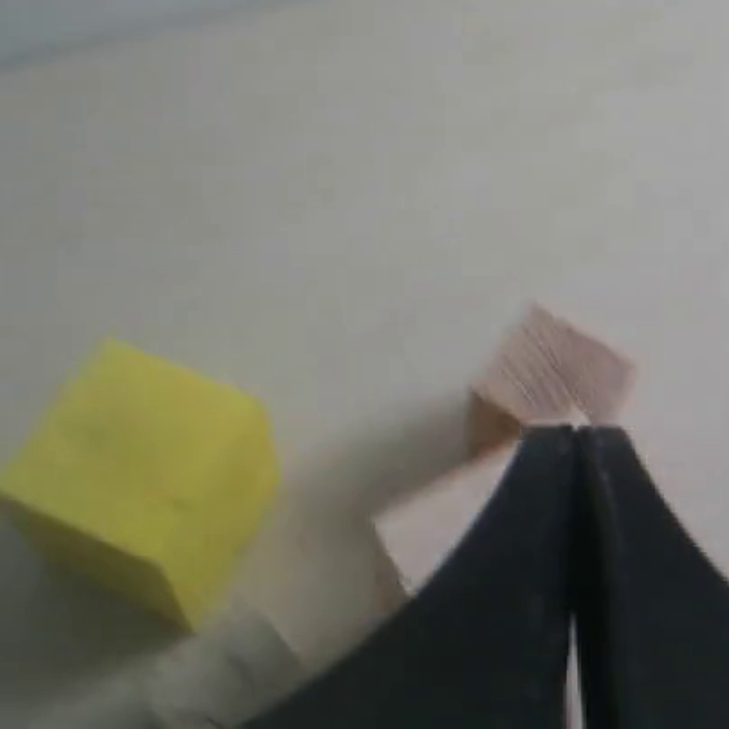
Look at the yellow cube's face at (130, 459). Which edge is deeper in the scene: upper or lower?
the upper edge
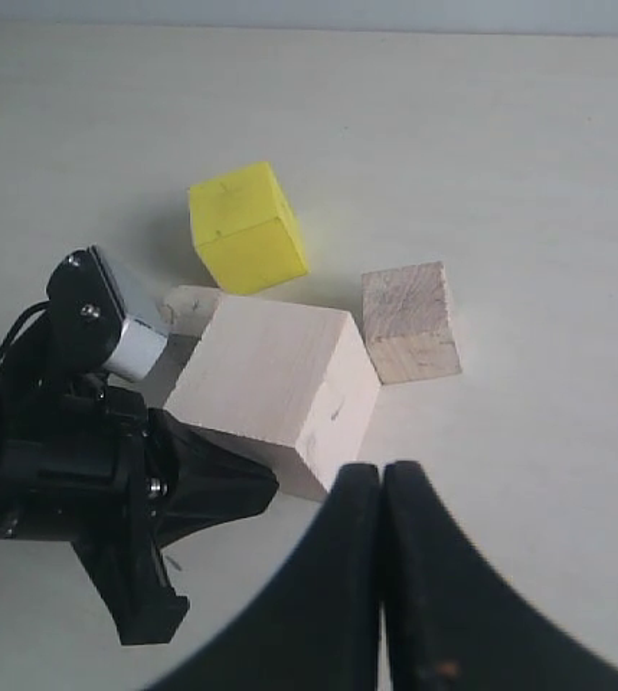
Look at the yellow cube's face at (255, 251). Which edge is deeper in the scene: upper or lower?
the lower edge
